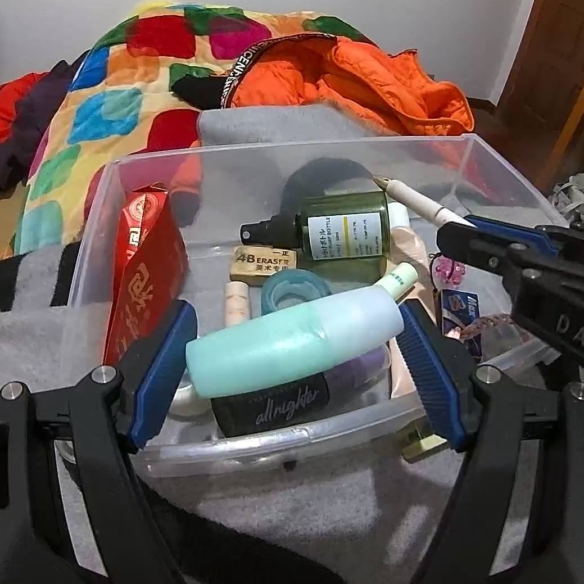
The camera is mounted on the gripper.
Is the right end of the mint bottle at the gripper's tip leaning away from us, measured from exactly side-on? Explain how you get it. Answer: Ends: right (425, 292); left (188, 376)
Axis, left to right (right, down, forward): (0.93, -0.29, 0.23)
Result: yes
